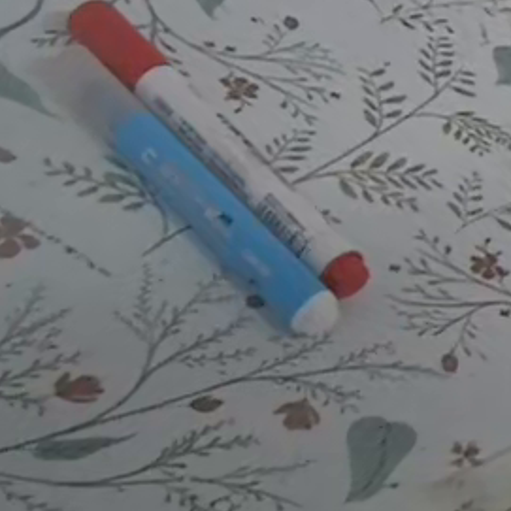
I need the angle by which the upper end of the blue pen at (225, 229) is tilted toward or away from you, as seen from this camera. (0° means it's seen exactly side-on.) 34 degrees away
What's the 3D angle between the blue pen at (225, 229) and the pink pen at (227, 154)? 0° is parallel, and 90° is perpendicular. 1 degree
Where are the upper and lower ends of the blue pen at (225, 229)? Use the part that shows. (116, 120) and (327, 330)
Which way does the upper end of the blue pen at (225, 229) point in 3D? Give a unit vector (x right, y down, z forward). x=-0.57, y=-0.62, z=0.53
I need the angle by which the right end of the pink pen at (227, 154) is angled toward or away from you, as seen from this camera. 37 degrees toward
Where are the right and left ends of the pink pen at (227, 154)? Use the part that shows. (361, 288) and (79, 6)
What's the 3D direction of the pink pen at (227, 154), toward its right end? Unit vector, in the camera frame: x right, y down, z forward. x=0.56, y=0.62, z=-0.55
